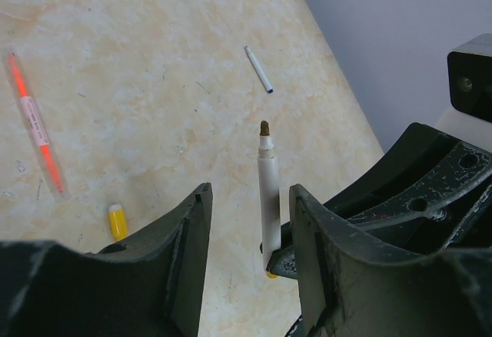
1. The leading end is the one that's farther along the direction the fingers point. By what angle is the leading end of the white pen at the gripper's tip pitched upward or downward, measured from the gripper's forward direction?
upward by 65°
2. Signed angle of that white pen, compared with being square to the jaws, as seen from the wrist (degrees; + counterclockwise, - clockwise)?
4
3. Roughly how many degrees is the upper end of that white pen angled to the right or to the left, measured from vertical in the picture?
to the left by 3°
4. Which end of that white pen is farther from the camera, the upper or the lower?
the lower end
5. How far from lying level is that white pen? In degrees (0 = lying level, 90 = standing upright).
32°
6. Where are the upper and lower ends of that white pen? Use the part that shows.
(x=265, y=120) and (x=273, y=269)
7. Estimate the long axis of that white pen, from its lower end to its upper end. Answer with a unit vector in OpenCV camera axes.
(-0.08, -0.88, -0.47)
